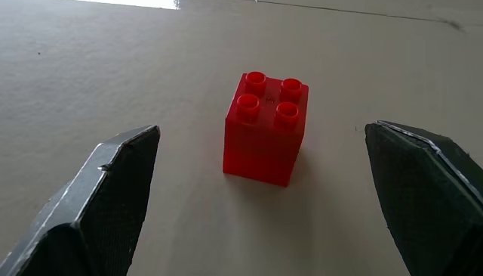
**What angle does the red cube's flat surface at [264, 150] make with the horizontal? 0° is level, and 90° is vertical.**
81°

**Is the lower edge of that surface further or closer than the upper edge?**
Further

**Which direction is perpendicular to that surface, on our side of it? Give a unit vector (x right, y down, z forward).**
[-0.18, 0.65, -0.74]

